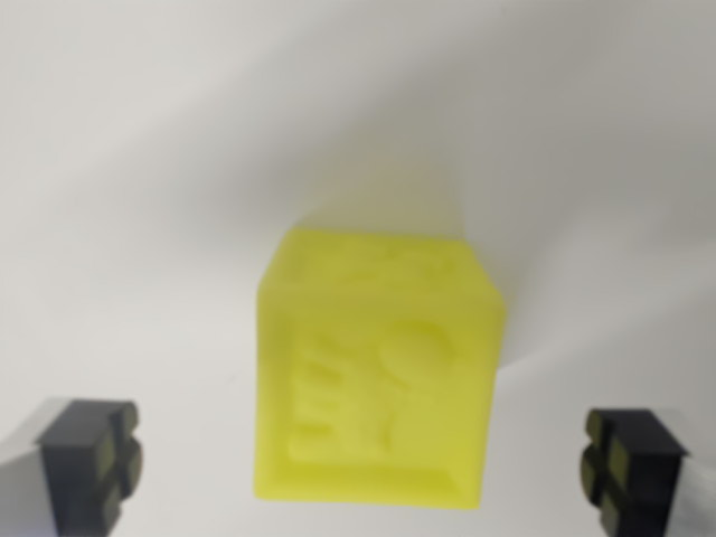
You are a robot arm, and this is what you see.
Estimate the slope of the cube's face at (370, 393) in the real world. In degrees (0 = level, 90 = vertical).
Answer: 5 deg.
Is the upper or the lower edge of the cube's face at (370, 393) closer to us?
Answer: Upper.
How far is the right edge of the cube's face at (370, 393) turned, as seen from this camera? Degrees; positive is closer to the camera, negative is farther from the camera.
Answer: -6
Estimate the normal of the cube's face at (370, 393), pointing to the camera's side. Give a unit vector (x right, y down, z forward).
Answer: (0.07, 0.30, -0.95)
